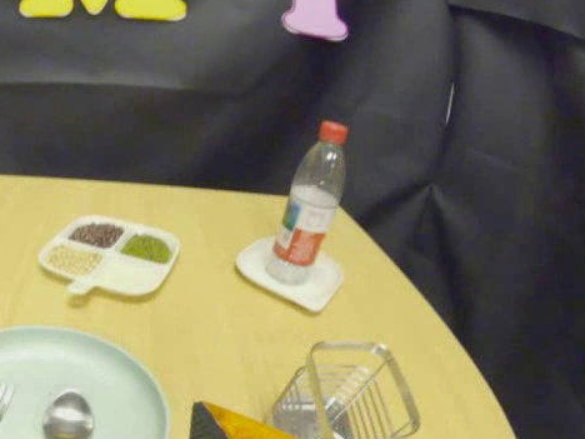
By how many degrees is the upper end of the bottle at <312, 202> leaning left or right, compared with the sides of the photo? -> 19° right
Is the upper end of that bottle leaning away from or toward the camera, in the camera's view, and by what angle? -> 13° toward the camera
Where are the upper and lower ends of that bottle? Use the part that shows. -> <336, 122> and <281, 281>
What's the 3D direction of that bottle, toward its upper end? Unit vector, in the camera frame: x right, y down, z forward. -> (0.30, -0.91, -0.28)
